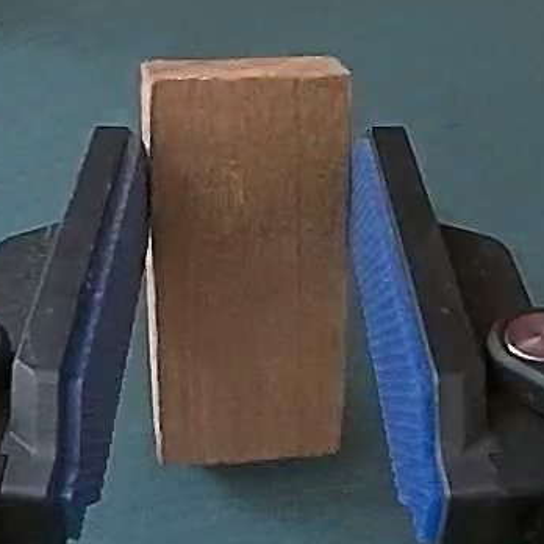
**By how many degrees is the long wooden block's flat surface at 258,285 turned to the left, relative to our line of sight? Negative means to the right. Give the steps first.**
Normal (right, down, forward): (0.17, 0.38, -0.91)
Result: -10

